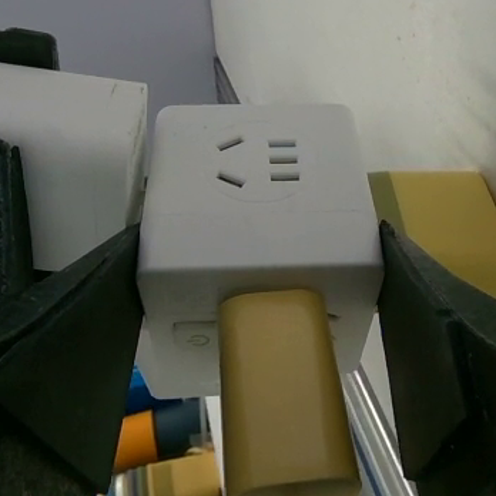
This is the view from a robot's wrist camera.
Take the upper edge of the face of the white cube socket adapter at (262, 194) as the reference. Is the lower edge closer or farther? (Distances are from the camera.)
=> closer
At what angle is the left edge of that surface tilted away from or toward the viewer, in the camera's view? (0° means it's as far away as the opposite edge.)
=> 2° toward
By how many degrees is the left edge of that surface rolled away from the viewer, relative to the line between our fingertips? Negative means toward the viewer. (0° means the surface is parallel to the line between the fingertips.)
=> -4
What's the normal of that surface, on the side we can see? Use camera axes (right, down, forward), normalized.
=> (0.01, -0.57, -0.82)
